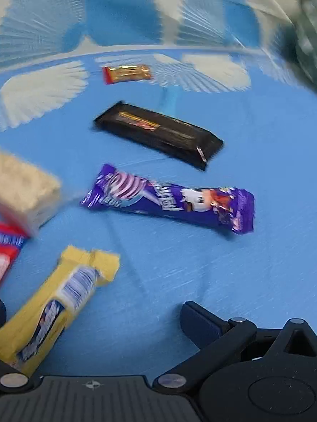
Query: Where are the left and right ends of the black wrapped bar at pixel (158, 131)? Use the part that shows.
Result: (96, 111) and (219, 157)
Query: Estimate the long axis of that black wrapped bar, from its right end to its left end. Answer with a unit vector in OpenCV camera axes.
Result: (-0.87, -0.44, 0.22)
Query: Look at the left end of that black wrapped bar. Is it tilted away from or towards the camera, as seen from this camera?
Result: Away.
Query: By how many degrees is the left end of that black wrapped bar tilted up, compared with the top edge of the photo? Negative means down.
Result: 21
